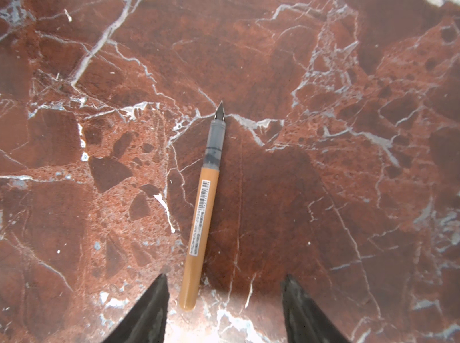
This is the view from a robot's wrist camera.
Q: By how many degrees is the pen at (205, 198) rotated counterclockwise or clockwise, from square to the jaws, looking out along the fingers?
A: 12 degrees clockwise
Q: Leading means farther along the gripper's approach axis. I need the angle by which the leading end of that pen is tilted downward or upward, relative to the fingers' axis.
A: 55 degrees upward
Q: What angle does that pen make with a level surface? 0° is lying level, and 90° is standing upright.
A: 1 degree
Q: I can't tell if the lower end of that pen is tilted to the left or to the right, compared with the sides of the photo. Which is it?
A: to the left
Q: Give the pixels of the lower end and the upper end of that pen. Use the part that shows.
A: (186, 310) and (221, 102)
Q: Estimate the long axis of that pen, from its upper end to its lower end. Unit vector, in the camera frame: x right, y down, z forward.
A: [-0.16, 0.97, -0.16]
